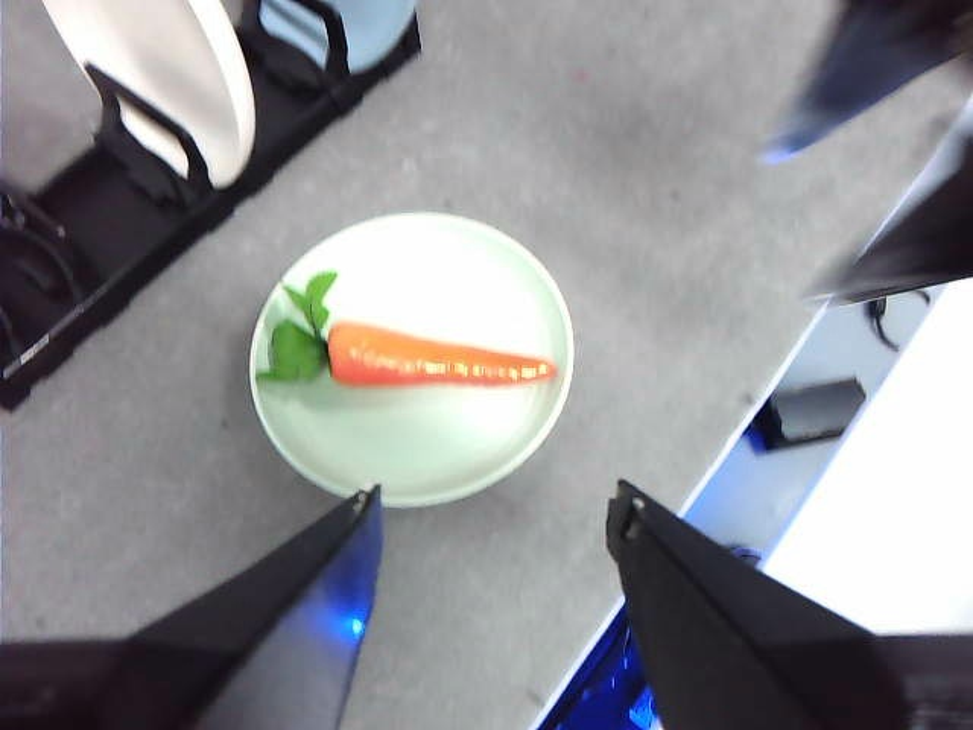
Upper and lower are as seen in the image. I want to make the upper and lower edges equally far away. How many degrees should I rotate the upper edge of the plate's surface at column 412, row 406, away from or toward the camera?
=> turn it 21 degrees toward the camera
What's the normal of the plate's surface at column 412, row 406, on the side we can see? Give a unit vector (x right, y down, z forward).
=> [-0.04, -0.41, -0.91]
